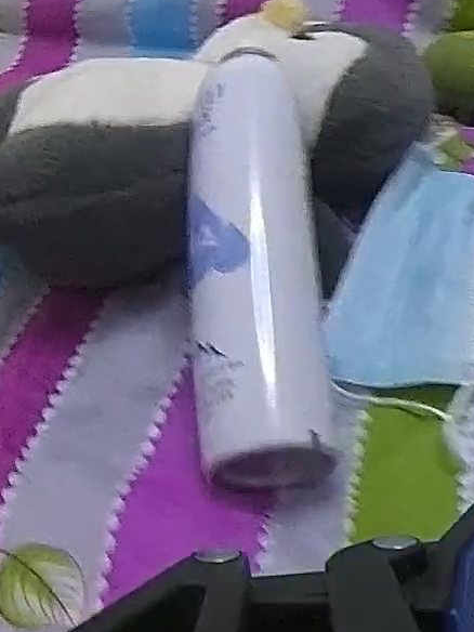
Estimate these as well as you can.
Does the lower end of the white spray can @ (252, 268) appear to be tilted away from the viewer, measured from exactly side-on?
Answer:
nope
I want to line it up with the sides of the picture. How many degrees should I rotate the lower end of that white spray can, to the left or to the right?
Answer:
turn it left by 3°
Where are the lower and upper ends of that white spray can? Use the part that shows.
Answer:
(275, 487) and (249, 49)
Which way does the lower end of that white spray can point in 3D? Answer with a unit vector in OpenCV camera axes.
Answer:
(0.06, 0.88, -0.48)
